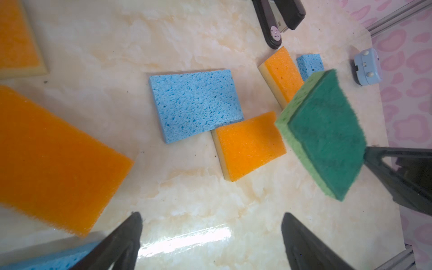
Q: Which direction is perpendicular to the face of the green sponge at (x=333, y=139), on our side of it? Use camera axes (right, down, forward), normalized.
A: x=0.39, y=0.01, z=-0.92
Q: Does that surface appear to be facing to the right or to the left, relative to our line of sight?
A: right
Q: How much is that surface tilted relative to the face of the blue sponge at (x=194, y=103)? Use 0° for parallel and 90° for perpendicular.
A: 10 deg
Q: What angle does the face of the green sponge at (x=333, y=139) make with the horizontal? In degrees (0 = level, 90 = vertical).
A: 10 deg
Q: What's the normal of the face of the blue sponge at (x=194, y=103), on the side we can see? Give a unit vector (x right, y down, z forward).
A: x=0.47, y=-0.14, z=-0.87
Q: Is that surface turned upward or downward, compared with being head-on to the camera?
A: up
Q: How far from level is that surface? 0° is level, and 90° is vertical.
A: 0 deg
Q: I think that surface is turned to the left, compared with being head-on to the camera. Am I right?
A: no
